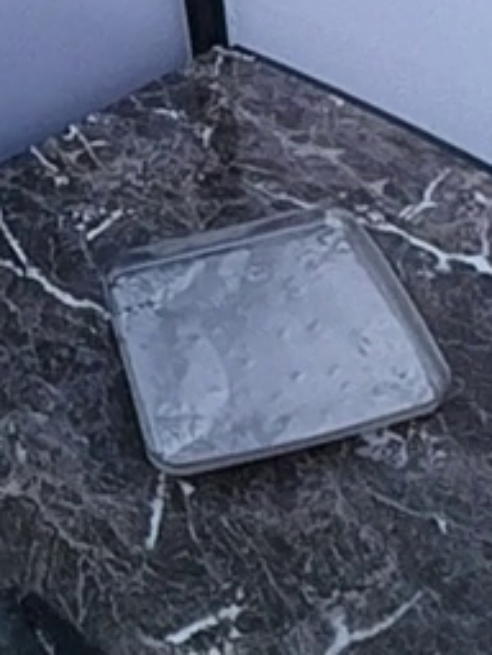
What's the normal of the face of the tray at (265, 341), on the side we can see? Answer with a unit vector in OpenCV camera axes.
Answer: (0.02, -0.72, -0.70)
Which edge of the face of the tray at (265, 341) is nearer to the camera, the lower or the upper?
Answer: Lower.
